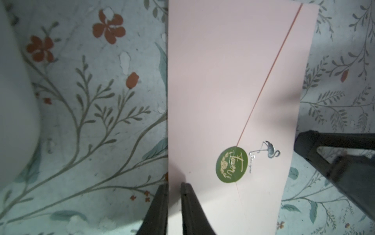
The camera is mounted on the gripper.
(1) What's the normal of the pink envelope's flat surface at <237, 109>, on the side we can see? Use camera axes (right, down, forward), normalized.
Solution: [0.31, 0.17, -0.94]
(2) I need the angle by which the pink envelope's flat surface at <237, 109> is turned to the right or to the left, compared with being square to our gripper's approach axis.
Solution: Right by 15°.
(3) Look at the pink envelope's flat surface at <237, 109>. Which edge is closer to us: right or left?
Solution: Left.
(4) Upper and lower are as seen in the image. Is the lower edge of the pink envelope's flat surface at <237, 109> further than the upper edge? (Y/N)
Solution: Y
